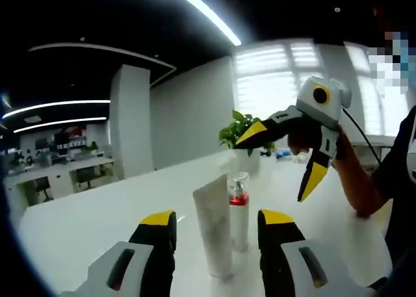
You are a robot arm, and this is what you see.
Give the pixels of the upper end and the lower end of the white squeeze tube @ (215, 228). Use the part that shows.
(208, 176) and (223, 278)
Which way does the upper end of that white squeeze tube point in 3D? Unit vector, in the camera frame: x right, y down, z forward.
x=-0.11, y=-0.99, z=-0.07
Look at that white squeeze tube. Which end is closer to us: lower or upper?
upper
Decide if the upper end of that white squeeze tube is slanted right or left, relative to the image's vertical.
left
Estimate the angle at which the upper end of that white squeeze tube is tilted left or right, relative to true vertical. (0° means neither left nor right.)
left by 2 degrees
